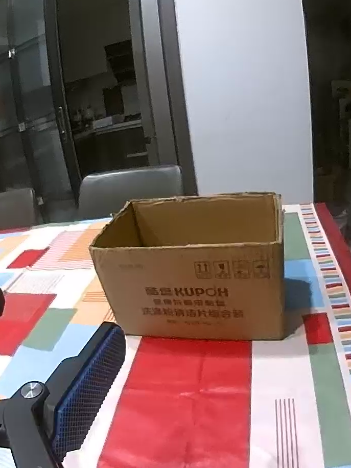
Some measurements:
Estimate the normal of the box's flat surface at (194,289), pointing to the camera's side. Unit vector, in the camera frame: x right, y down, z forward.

(-0.27, 0.50, -0.83)

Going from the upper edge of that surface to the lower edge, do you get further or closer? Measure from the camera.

further

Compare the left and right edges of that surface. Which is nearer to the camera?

the right edge

